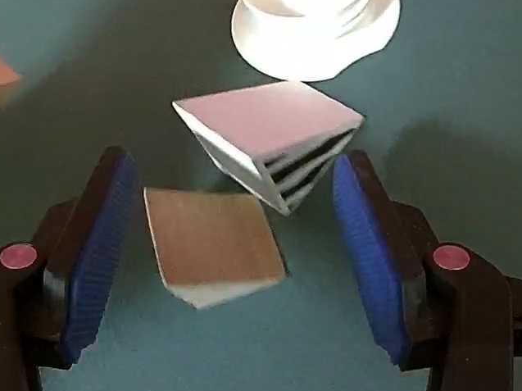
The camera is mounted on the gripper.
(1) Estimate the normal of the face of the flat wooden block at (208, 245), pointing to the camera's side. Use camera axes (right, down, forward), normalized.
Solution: x=0.43, y=-0.51, z=-0.75
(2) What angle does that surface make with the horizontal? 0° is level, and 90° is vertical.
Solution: 40 degrees.
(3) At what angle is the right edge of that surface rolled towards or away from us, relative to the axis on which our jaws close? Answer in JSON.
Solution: {"direction": "away", "degrees": 23}
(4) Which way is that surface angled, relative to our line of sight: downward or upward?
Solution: Up.
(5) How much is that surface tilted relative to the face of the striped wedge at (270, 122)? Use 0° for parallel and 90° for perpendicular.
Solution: 23 degrees.
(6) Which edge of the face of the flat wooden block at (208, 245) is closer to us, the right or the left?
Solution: Left.
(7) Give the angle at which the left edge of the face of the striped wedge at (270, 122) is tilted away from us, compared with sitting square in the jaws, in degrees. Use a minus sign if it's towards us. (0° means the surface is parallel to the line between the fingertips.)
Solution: -7
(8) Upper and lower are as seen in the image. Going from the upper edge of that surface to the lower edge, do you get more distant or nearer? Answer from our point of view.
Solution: Nearer.
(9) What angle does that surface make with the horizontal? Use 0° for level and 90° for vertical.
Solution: 36 degrees.
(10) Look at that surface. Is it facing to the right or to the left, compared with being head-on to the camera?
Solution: Right.
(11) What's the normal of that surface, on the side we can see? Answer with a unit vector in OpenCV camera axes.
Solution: x=0.16, y=-0.78, z=-0.61
